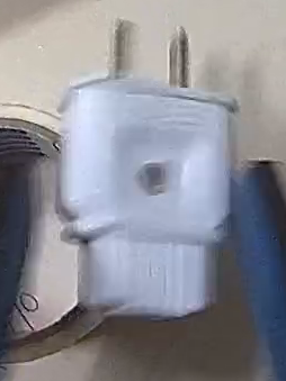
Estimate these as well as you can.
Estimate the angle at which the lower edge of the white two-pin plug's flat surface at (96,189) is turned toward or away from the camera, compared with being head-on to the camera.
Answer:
4 degrees away from the camera
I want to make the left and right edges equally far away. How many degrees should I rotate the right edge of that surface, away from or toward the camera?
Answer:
Turn it 2 degrees toward the camera
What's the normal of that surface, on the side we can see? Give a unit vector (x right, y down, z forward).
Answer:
(0.11, 0.07, -0.99)
